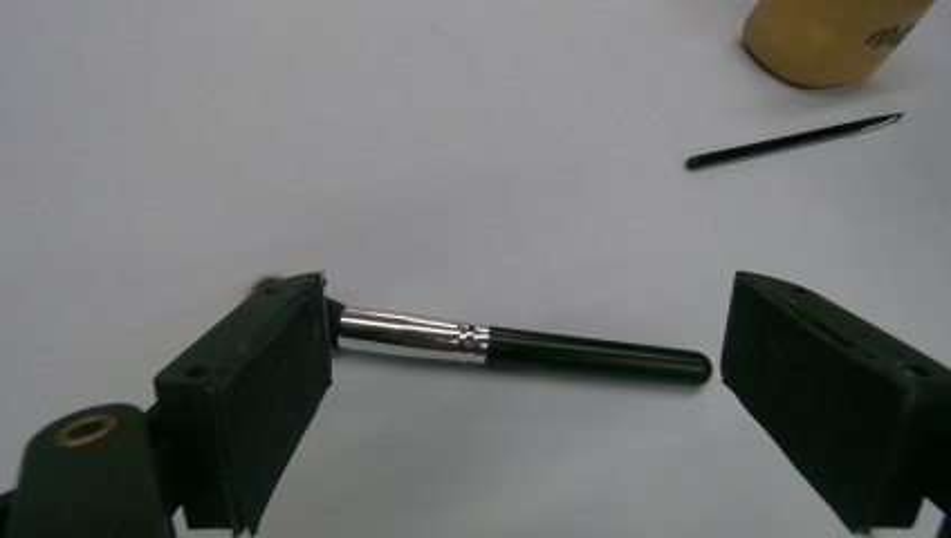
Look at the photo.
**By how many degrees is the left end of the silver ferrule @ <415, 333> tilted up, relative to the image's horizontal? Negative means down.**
9

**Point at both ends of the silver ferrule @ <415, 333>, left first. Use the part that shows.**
<340, 321> and <488, 344>

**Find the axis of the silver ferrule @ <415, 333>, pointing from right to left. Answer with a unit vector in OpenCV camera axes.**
x=-0.99, y=-0.15, z=-0.03

